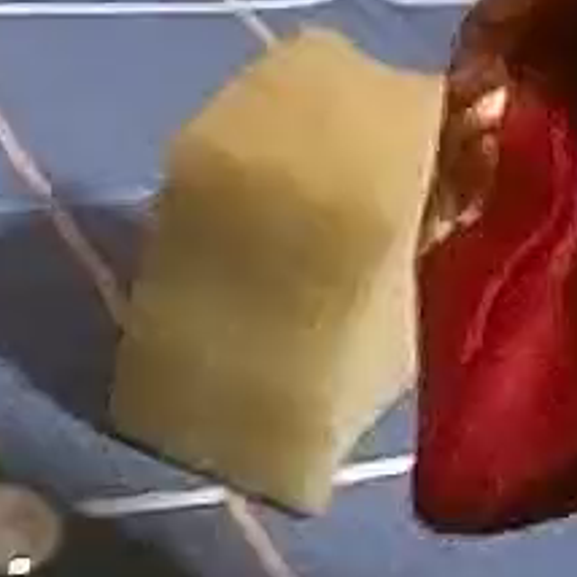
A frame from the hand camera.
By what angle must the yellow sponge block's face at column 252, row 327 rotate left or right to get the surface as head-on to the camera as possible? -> turn it 22 degrees right
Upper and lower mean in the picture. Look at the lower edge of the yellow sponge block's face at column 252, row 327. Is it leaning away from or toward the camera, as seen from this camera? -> away from the camera
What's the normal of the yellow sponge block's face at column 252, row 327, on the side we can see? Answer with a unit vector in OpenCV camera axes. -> (-0.31, 0.44, -0.84)
